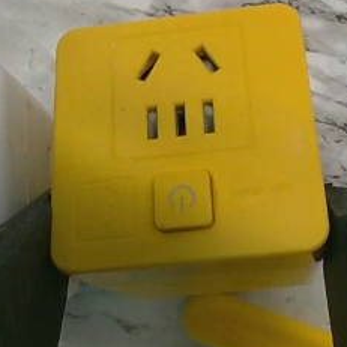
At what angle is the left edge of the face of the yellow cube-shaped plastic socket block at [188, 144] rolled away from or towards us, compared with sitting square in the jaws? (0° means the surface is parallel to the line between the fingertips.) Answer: Away from us by 6°.
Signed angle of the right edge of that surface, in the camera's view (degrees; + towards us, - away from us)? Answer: 11
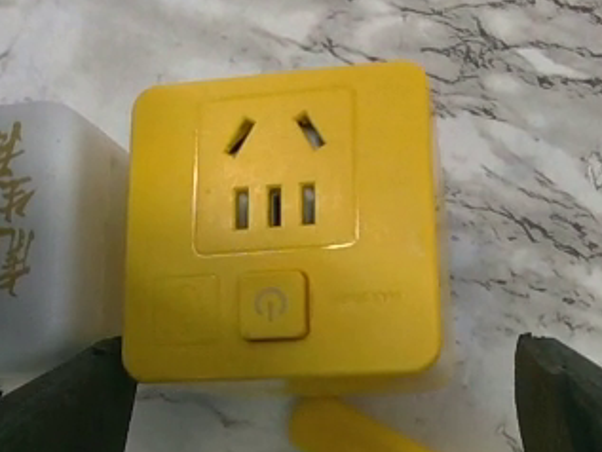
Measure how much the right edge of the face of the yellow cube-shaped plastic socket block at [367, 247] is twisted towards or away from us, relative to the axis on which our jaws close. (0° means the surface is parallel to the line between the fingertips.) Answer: Towards us by 9°.
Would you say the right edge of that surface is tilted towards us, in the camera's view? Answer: Yes.
